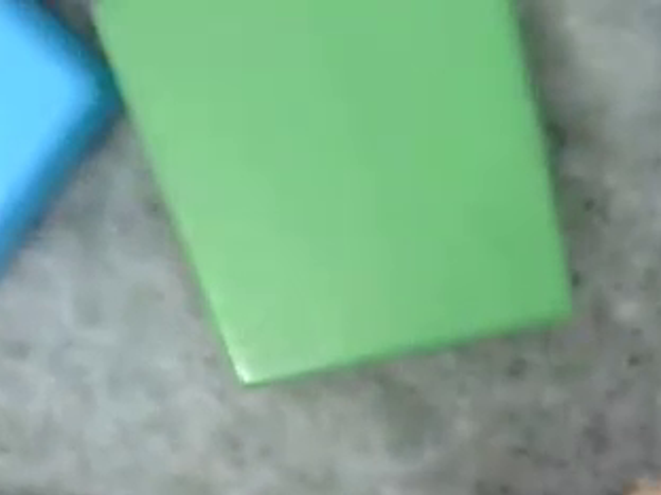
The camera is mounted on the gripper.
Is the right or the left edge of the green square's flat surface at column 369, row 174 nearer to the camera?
right

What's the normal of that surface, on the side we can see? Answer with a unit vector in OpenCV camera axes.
[-0.18, 0.14, -0.97]

